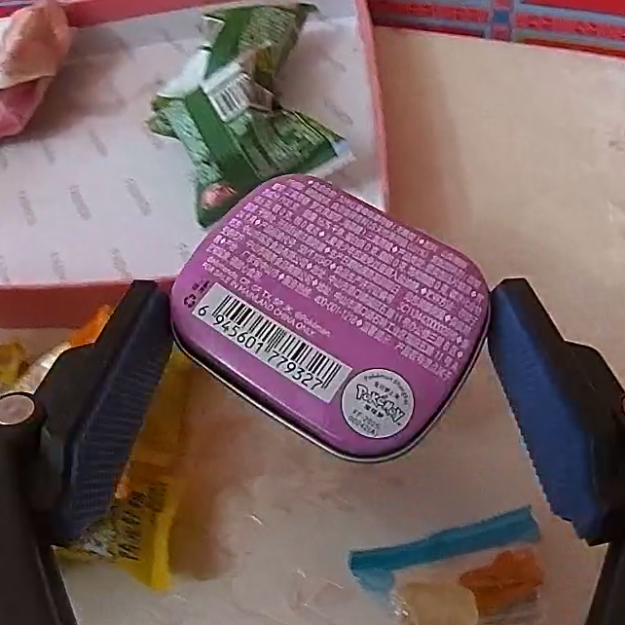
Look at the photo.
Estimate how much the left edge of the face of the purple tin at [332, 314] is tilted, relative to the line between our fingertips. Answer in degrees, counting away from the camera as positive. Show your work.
Normal (right, down, forward): x=-0.03, y=-0.36, z=-0.93
Line between the fingertips: x=1.00, y=0.01, z=-0.03
Result: 0
